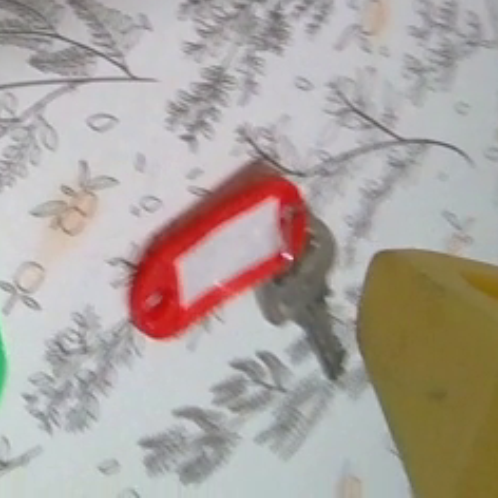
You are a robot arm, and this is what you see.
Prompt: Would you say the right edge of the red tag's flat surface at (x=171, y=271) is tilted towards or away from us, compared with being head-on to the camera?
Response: Away

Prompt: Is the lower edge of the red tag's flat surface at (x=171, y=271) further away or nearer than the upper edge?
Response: Further away

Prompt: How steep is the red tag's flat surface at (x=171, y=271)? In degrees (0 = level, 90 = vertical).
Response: 3°

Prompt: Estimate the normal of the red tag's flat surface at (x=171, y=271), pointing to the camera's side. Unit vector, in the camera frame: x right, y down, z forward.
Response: (0.76, 0.38, -0.53)

